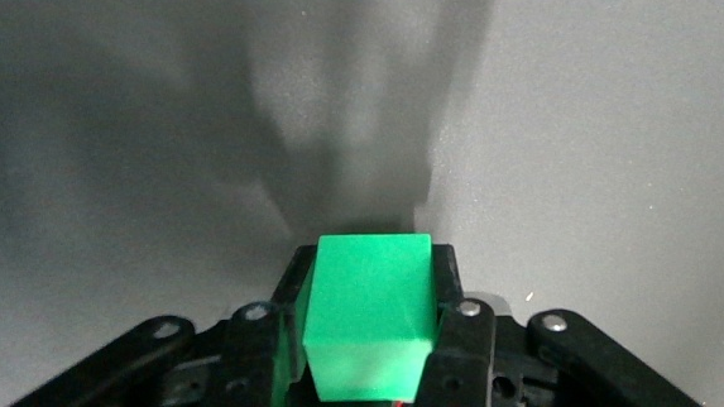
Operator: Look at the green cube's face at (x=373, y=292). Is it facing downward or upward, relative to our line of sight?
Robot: upward
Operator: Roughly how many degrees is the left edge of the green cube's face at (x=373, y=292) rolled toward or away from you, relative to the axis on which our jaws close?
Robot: toward me by 1 deg
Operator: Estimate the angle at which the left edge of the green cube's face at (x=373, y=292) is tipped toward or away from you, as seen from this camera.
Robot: away from me by 3 deg
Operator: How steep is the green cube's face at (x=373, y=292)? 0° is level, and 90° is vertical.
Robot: 86 deg
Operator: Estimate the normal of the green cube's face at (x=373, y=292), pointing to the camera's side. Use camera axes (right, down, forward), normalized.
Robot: [-0.06, -0.71, -0.70]
